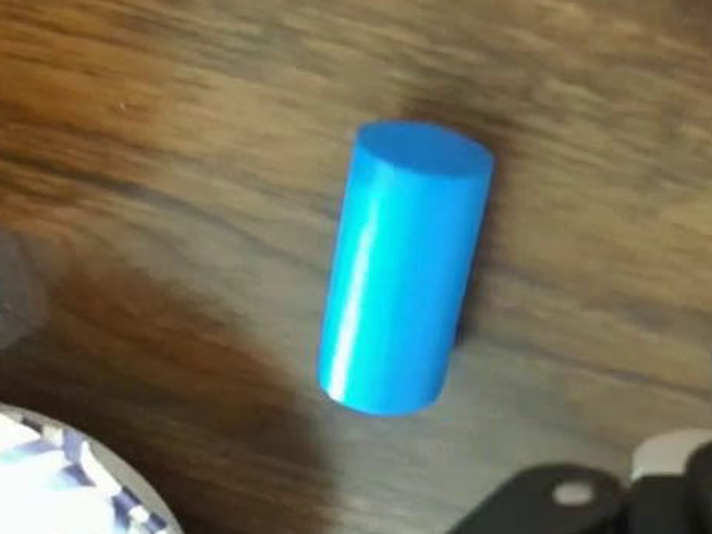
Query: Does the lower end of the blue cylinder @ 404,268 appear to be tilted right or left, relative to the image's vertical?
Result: left
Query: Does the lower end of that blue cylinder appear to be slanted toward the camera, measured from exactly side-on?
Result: no
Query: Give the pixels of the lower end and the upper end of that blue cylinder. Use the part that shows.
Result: 376,414 and 431,124
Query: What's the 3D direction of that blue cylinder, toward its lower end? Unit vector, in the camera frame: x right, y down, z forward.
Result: x=-0.14, y=0.88, z=0.45
